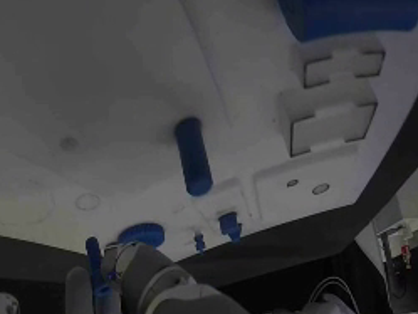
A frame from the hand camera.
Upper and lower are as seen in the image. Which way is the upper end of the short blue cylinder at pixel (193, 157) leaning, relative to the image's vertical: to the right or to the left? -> left
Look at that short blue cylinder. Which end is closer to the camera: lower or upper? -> lower
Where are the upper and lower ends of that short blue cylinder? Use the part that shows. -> (185, 118) and (201, 195)
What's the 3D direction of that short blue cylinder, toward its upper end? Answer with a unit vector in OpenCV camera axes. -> [-0.23, -0.85, 0.47]
